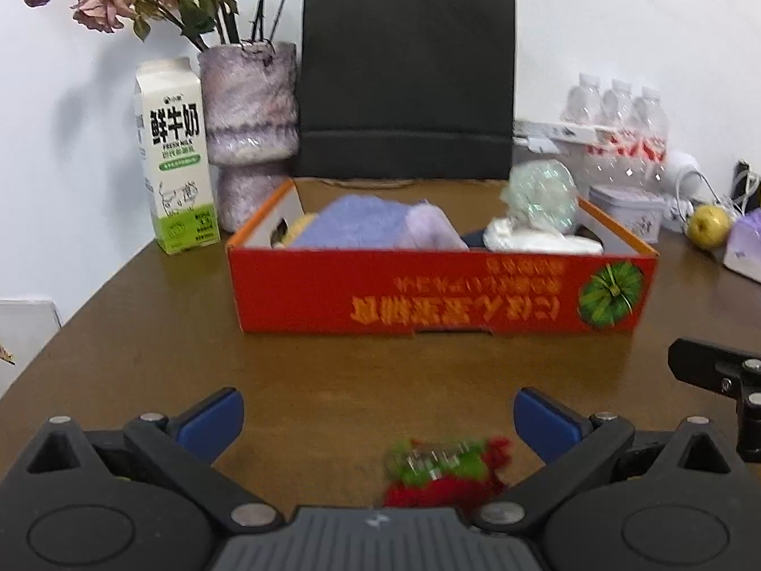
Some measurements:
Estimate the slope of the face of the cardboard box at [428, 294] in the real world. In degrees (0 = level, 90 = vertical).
87 degrees
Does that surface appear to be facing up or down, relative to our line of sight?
down
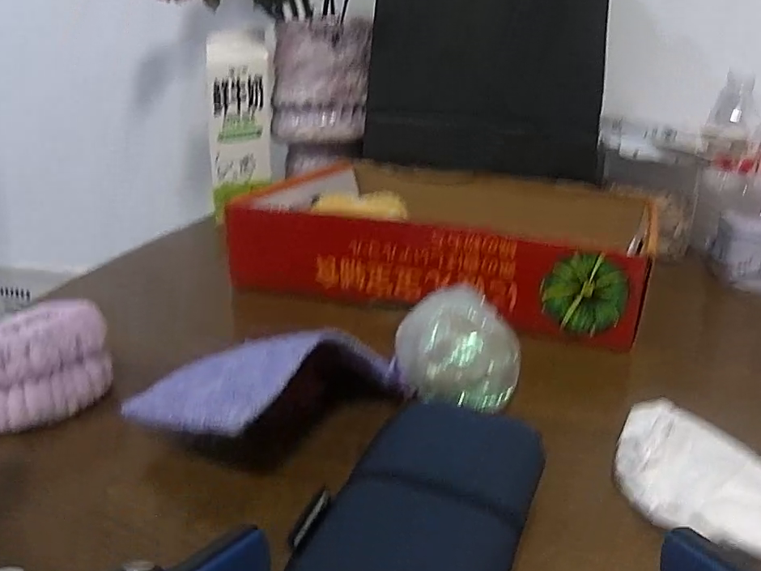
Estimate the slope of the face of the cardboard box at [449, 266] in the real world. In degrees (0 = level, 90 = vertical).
88 degrees
